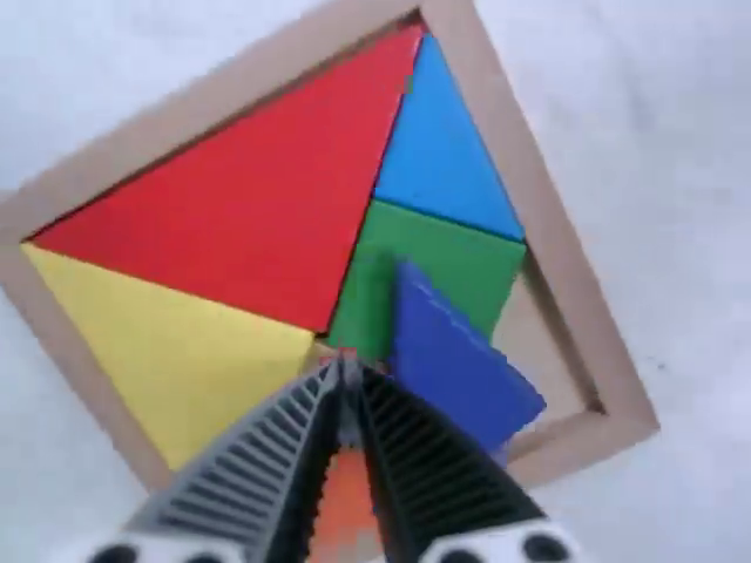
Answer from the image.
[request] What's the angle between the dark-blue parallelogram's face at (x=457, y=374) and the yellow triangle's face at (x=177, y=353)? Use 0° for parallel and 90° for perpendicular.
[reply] 3 degrees
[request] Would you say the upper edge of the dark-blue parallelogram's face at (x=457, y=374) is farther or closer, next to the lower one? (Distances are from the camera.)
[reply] Closer
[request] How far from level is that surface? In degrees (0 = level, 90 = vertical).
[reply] 5 degrees
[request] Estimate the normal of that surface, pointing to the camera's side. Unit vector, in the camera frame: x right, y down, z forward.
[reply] [-0.09, 0.30, -0.95]
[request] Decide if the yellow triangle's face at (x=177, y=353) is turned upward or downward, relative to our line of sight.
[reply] Downward
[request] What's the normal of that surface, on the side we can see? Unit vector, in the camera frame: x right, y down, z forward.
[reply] [-0.05, 0.26, -0.96]
